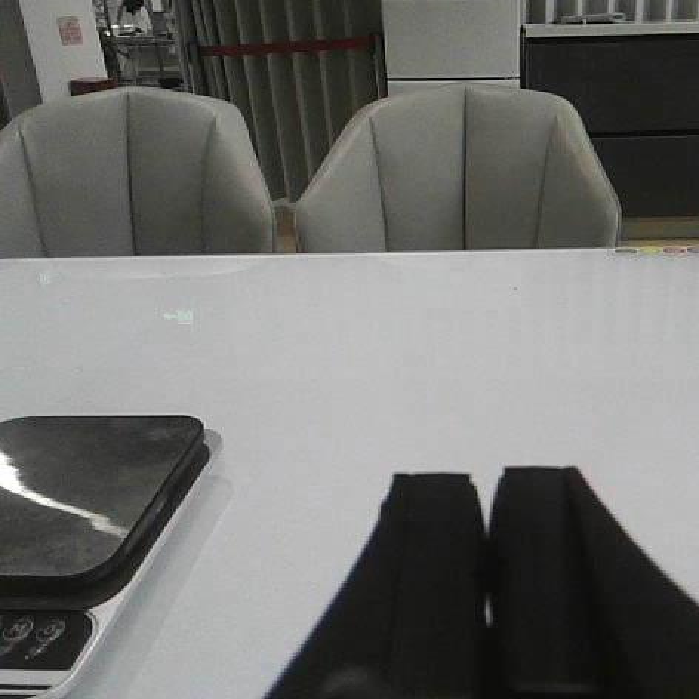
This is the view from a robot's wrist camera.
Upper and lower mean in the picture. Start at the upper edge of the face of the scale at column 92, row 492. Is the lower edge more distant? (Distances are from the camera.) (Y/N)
N
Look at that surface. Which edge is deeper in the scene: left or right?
left
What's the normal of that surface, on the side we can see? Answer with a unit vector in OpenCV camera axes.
(-0.09, -0.90, -0.42)
